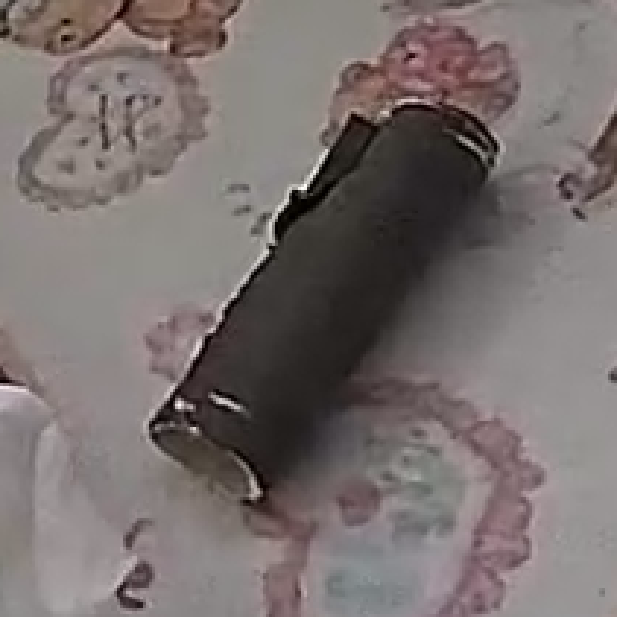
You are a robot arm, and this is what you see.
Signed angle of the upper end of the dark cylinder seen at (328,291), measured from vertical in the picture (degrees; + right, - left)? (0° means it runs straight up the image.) 35
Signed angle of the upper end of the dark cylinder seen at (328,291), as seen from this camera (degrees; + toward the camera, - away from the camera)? -22
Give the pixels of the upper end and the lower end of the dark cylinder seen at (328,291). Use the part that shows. (460,103) and (196,478)
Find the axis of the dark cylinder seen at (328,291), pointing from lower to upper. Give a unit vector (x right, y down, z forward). x=0.54, y=-0.76, z=0.35
